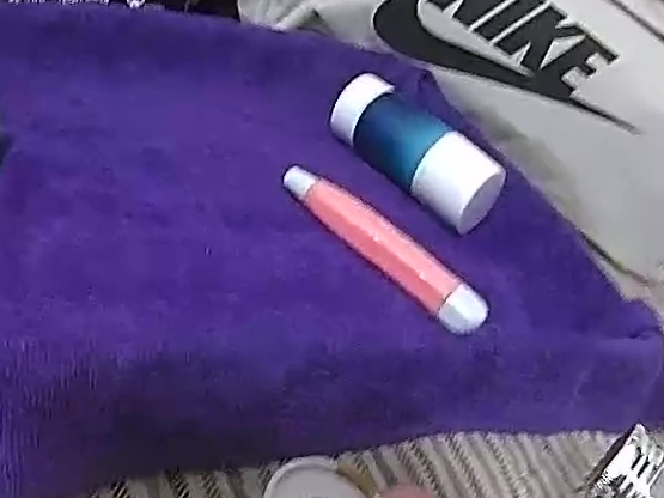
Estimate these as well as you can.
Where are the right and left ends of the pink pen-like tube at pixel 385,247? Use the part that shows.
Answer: 478,328 and 286,173
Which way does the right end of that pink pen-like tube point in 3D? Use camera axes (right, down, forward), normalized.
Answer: [0.76, 0.59, -0.28]
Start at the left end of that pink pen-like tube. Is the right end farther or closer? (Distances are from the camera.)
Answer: Closer
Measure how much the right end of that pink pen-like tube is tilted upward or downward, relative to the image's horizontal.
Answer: Down by 39 degrees
